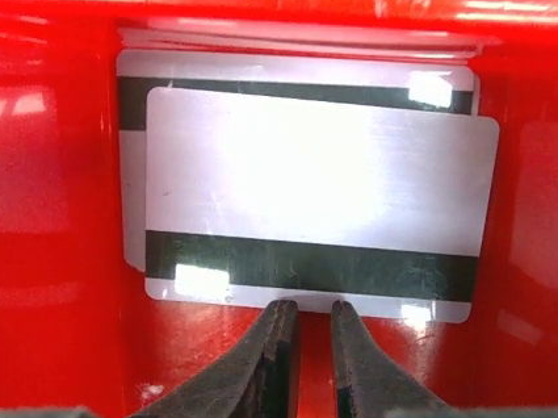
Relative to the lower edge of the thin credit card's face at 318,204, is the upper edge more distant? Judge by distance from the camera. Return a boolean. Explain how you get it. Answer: Normal (right, down, forward): x=-0.09, y=0.23, z=-0.97
Result: false
